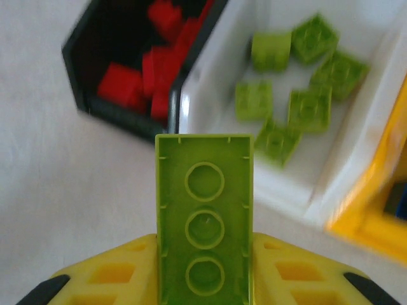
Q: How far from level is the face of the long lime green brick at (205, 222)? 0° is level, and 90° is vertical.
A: 18 degrees
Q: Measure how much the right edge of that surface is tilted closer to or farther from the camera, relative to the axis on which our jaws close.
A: closer by 1 degree
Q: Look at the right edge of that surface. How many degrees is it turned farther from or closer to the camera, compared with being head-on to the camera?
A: closer by 1 degree
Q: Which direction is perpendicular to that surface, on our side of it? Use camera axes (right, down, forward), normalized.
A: [-0.02, -0.01, -1.00]
